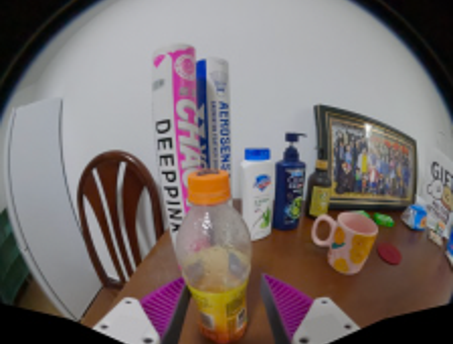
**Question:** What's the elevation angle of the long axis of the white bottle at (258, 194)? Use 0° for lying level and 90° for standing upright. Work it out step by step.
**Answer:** Ends: upper (256, 148); lower (258, 239)
Axis, lower to upper (right, down, forward): (-0.09, -0.97, -0.21)
Up: (-0.05, -0.97, -0.22)
Result: 88°

